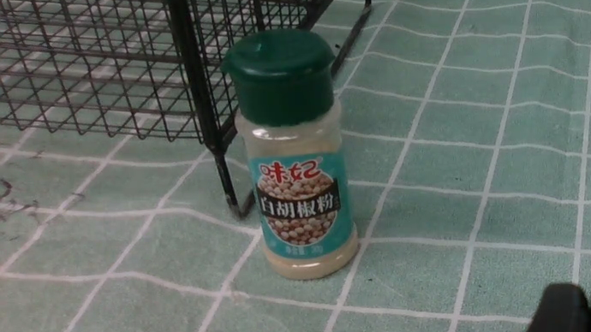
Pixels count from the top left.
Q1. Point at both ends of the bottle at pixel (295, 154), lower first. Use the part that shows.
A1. (315, 278) and (274, 29)

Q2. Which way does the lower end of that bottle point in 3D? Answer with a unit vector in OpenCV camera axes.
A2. x=0.13, y=0.83, z=0.55

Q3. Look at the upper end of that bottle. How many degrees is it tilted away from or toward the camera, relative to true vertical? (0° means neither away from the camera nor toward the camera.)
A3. away by 3°

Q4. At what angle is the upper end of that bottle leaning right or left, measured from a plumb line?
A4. right by 1°

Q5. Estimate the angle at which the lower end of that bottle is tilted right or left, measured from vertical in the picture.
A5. right by 9°

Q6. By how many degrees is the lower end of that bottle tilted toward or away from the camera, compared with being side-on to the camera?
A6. away by 33°

